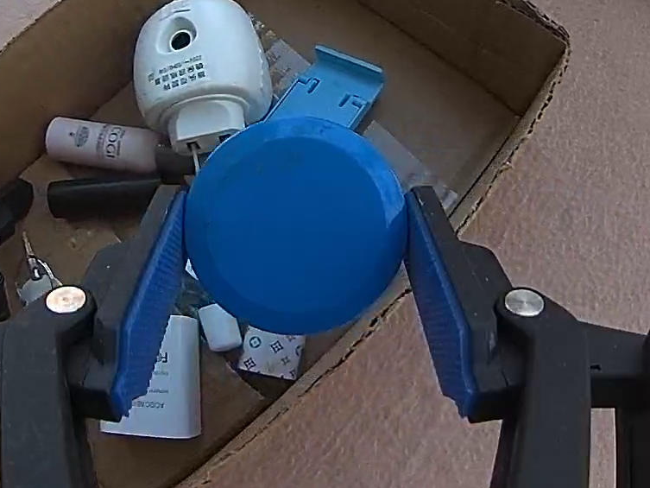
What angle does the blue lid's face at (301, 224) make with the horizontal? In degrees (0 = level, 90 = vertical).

19 deg.

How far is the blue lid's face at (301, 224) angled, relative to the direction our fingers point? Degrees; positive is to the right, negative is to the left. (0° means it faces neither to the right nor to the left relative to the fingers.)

-3

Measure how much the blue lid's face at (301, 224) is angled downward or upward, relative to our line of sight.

Downward by 4 deg.

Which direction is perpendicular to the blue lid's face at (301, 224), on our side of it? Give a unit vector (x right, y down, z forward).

(0.02, 0.11, -0.99)

